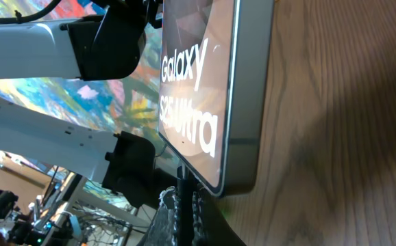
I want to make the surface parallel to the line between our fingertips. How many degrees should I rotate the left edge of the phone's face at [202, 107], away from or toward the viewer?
Turn it toward the viewer by 75°.
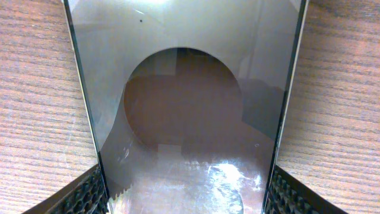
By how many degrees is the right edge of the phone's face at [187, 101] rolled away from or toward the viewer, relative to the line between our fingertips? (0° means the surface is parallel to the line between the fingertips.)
Toward by 1°.
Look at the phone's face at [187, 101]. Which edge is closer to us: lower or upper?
Upper.
